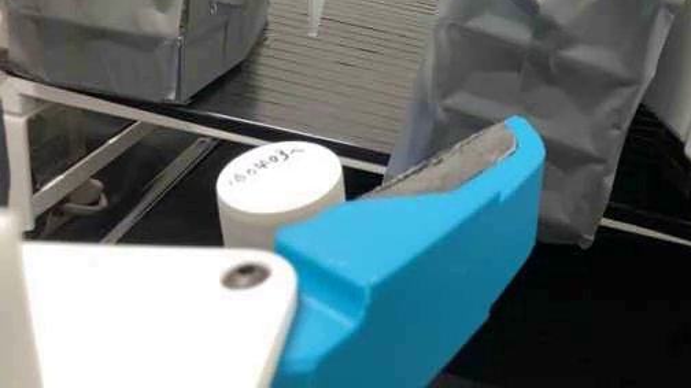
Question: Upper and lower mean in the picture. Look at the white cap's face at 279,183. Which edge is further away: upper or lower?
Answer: Upper

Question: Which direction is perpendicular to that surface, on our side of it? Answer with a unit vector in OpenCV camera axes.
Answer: x=-0.02, y=-0.77, z=-0.64

